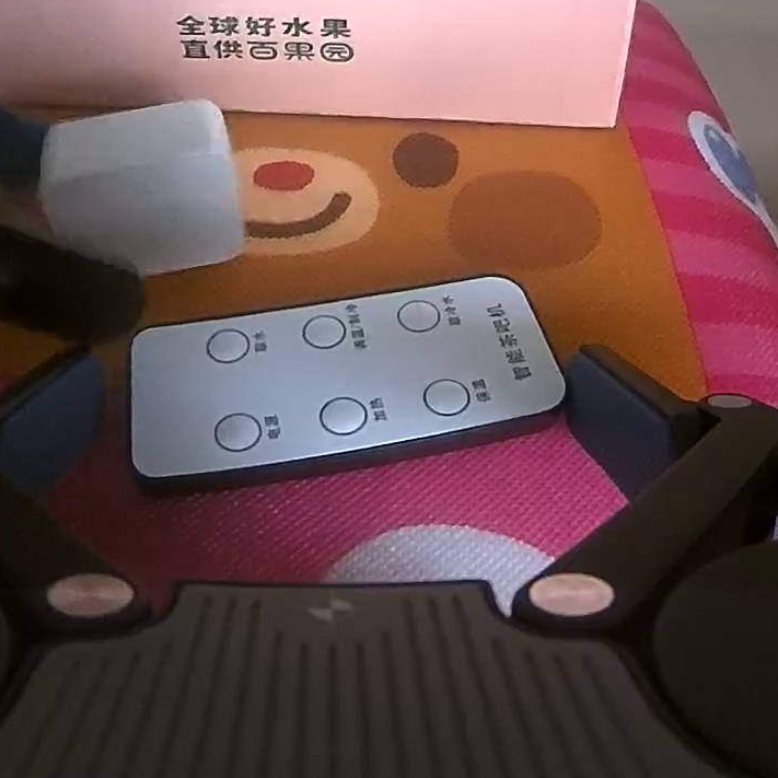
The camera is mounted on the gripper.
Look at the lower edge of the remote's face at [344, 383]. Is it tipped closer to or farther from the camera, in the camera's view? Closer
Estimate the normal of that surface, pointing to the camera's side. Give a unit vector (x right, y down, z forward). (0.01, -0.59, -0.81)
